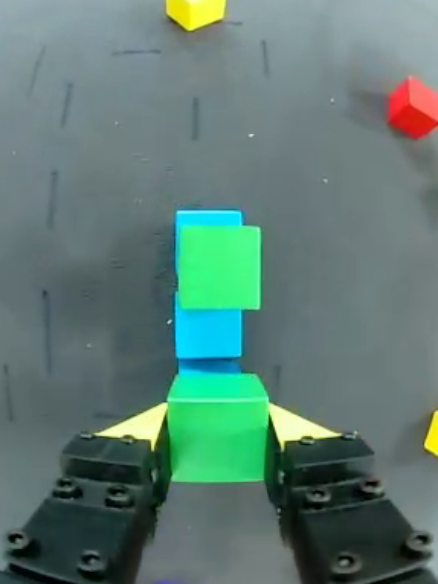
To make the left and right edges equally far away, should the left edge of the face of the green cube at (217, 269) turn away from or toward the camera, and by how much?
turn it away from the camera by 5 degrees
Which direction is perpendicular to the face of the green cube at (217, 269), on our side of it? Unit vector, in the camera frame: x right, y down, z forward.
(0.09, 0.01, -1.00)
